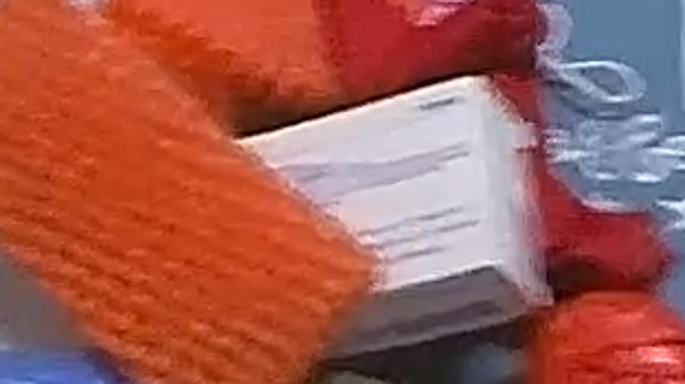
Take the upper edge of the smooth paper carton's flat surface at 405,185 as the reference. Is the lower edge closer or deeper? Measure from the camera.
Closer
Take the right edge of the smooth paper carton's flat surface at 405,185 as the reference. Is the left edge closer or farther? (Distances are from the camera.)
Farther
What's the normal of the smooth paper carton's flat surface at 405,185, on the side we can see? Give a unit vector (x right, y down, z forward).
(-0.44, -0.43, -0.79)
